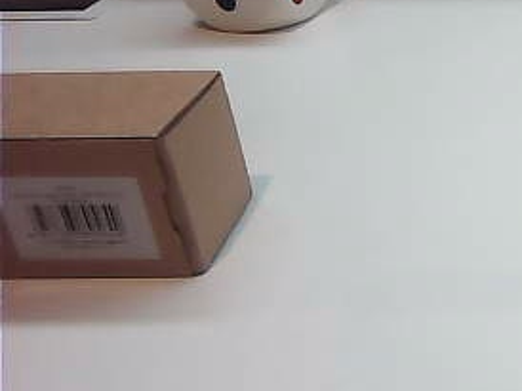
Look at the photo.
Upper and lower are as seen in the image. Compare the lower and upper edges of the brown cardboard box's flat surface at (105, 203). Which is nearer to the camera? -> upper
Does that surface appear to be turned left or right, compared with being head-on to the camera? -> left
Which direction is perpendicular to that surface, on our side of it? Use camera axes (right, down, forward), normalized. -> [-0.33, 0.50, -0.80]
